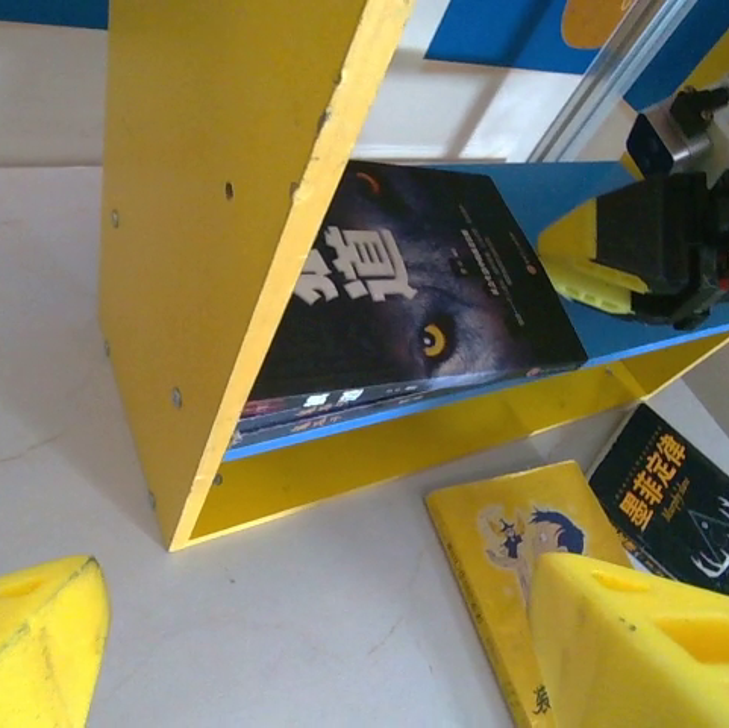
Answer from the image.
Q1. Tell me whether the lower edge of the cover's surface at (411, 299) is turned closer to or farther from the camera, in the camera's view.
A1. closer

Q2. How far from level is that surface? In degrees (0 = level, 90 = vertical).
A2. 6 degrees

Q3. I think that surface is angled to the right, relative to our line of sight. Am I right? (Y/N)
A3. Y

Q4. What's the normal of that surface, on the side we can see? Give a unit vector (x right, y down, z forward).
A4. x=0.43, y=-0.47, z=-0.77

